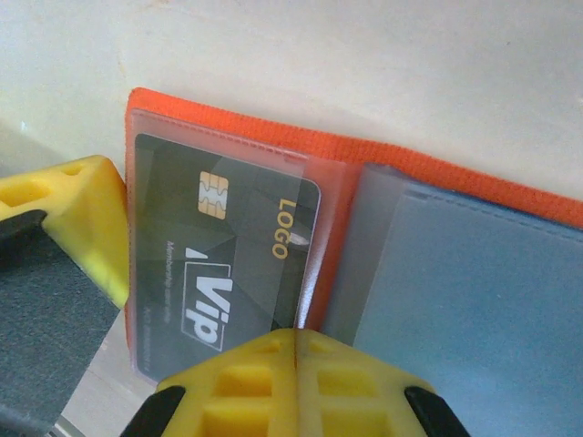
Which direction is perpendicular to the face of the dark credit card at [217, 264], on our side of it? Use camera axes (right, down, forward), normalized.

(-0.38, 0.29, -0.88)

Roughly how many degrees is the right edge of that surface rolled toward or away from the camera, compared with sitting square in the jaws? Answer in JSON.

{"direction": "toward", "degrees": 22}

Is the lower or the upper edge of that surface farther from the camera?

lower

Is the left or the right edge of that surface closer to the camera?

right

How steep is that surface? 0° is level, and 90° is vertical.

3 degrees

